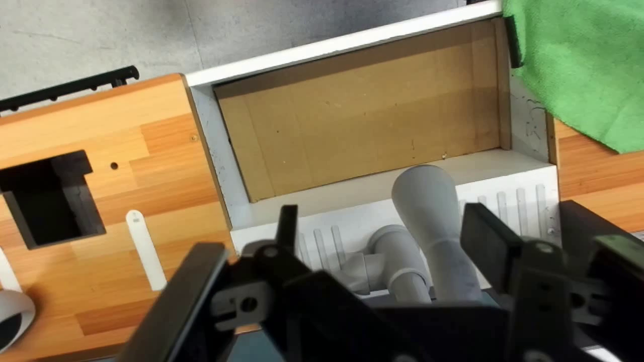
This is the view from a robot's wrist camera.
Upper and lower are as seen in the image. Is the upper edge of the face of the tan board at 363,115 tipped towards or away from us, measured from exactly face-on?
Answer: towards us
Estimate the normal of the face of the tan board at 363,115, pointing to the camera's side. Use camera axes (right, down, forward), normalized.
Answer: [0.01, 0.36, -0.93]
